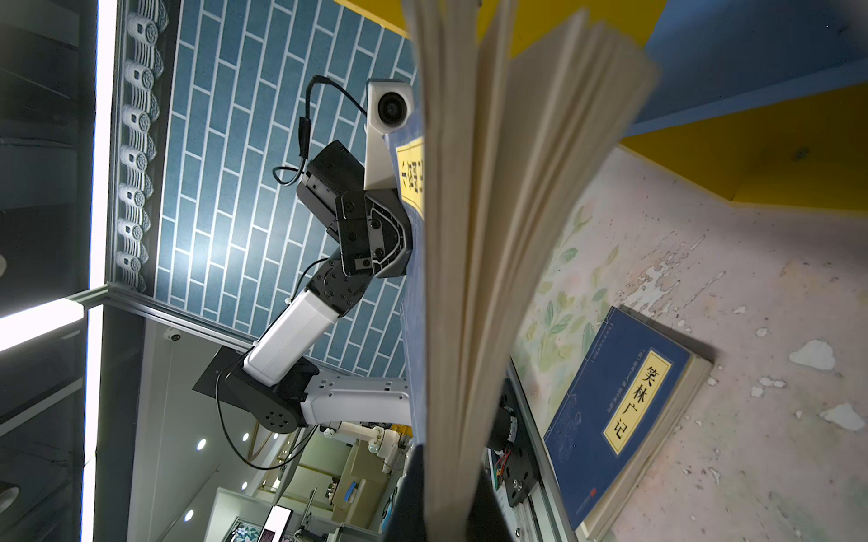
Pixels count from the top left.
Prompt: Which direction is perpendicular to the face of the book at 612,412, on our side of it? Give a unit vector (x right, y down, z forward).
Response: [-0.92, -0.39, -0.01]

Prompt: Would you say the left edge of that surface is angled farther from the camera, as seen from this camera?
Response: Yes.

